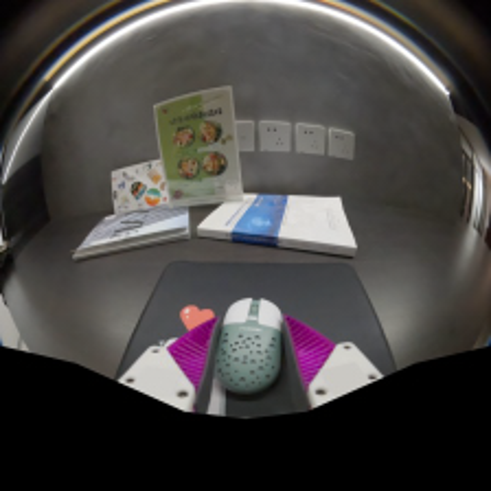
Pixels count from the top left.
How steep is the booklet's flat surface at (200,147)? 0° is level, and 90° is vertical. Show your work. Normal (right, down, forward): [-0.07, 0.53, -0.84]
Up: [-0.03, -0.85, -0.52]
Result: 89 deg
